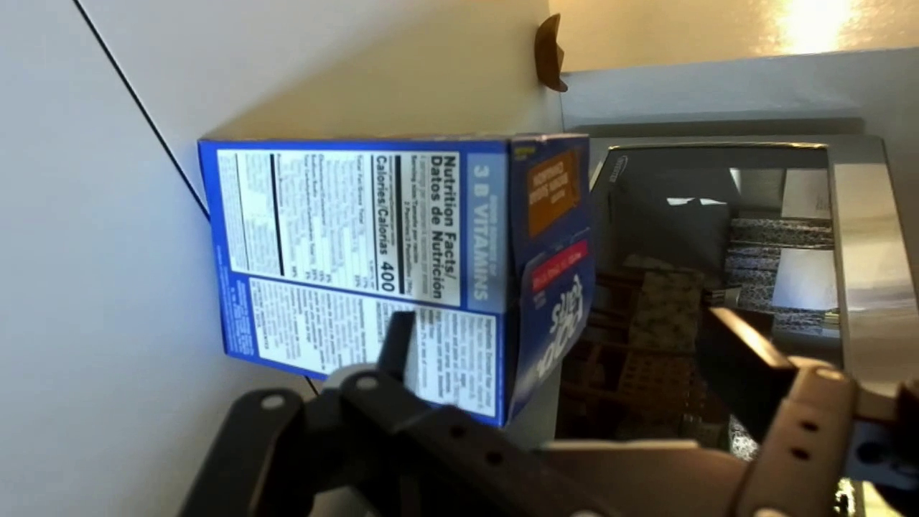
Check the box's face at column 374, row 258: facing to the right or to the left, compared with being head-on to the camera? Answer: to the left
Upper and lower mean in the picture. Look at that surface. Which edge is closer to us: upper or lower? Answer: the upper edge
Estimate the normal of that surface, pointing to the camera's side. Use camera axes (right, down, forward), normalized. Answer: (-0.49, 0.22, -0.84)
